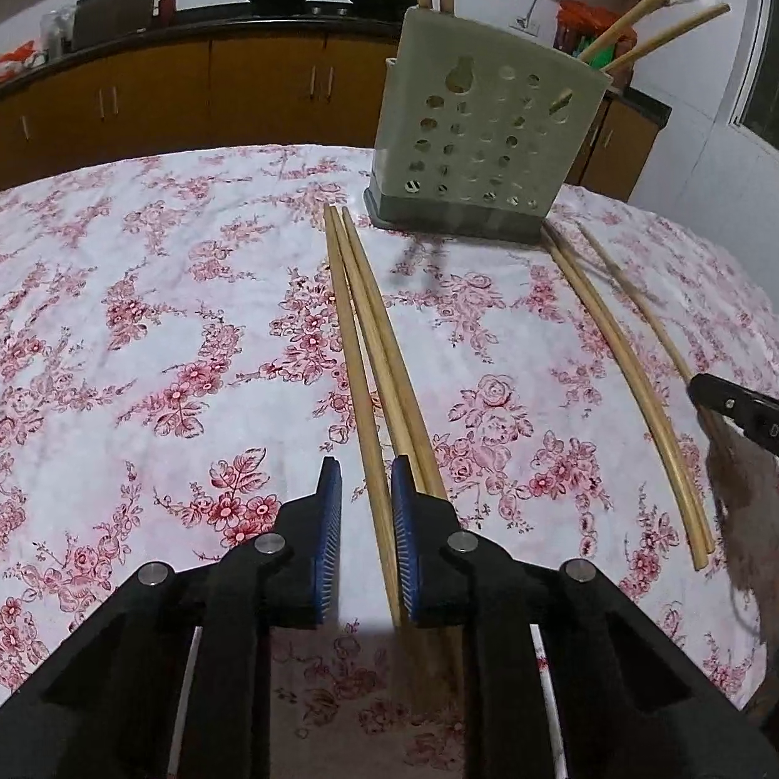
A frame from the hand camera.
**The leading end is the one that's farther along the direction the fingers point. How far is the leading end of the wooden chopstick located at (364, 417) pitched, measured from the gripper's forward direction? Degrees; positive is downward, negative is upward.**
-38

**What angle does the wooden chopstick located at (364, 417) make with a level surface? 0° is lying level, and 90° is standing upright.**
0°

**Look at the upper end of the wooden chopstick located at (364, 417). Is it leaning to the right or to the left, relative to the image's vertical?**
Left

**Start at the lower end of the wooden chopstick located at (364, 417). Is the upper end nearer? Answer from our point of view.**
Nope

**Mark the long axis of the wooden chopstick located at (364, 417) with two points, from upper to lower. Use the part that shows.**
(326, 207) and (403, 626)

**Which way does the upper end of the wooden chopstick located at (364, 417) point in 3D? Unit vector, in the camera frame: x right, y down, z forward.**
(-0.19, -0.82, 0.54)

